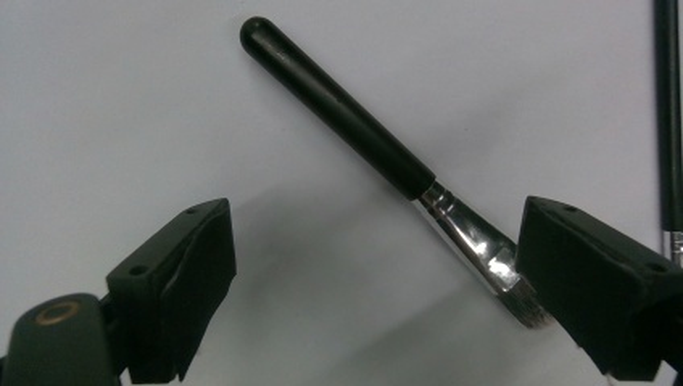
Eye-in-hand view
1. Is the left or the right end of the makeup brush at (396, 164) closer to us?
Left.
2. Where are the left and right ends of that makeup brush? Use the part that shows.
(246, 21) and (554, 316)
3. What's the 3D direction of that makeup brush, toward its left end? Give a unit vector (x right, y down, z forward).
[-0.73, -0.67, -0.13]
